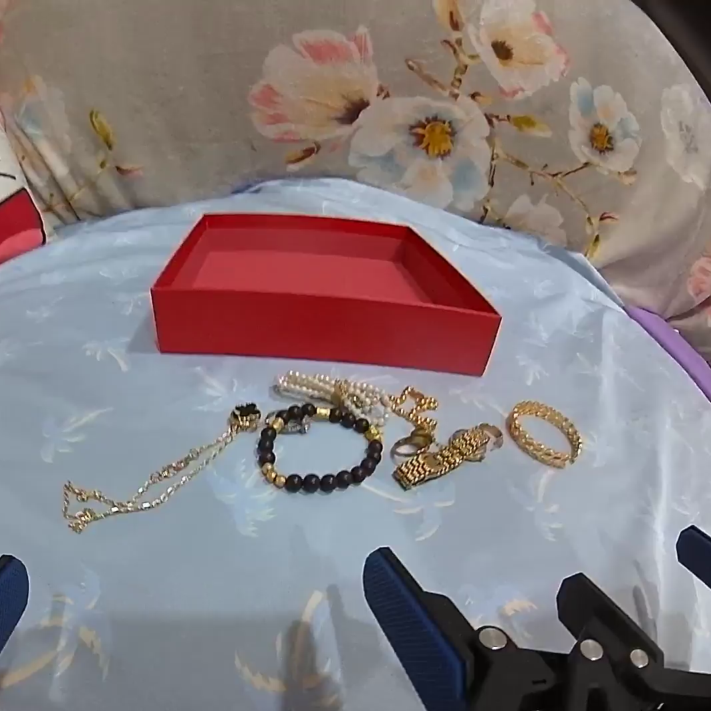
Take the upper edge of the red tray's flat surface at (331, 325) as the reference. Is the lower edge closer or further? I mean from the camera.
further
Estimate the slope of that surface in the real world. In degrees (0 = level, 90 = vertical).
89°
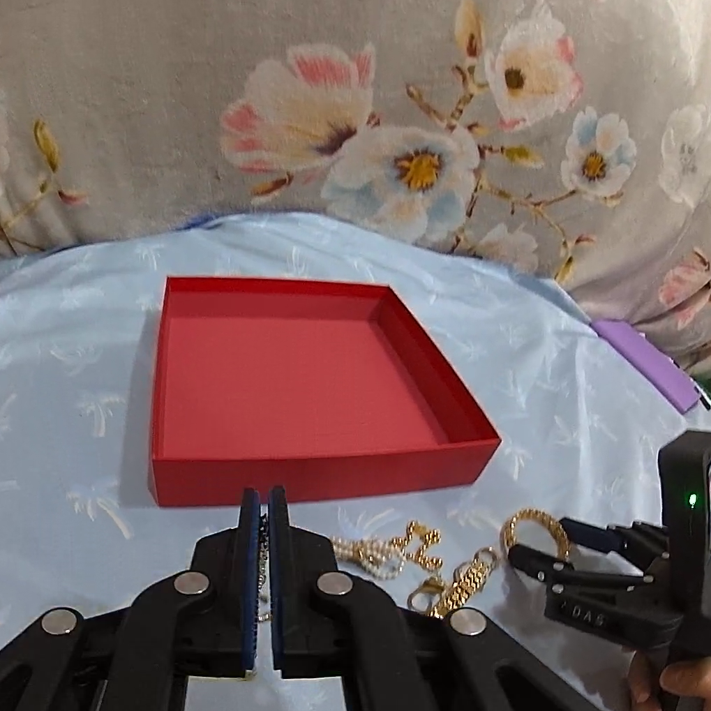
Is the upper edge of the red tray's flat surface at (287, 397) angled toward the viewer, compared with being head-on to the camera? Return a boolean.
false
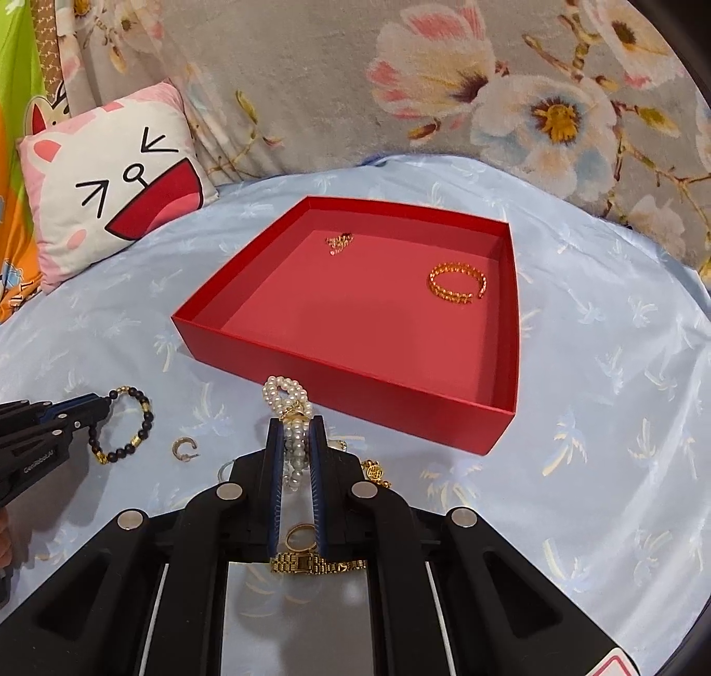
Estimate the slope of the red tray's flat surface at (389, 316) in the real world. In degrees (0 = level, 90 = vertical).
1°
